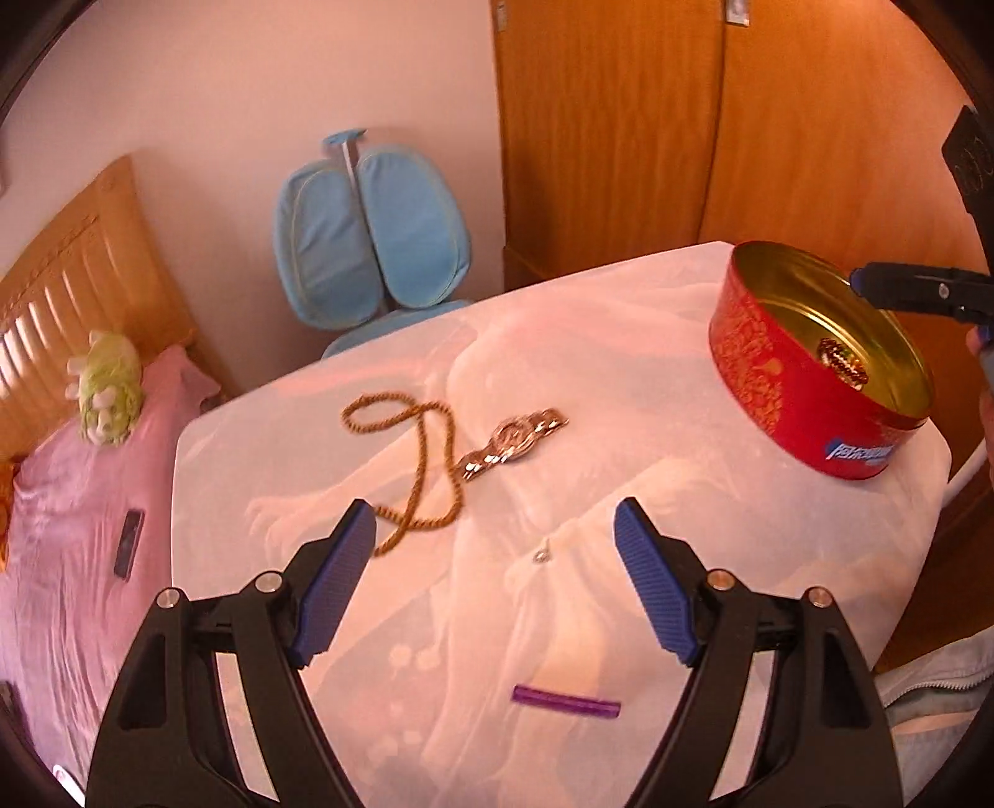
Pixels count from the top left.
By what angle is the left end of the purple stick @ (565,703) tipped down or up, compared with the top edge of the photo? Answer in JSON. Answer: {"direction": "up", "degrees": 10}
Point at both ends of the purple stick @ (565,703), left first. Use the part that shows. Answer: (512,692) and (620,711)
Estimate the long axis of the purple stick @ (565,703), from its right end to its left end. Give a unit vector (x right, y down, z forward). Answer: [-0.95, -0.17, 0.24]
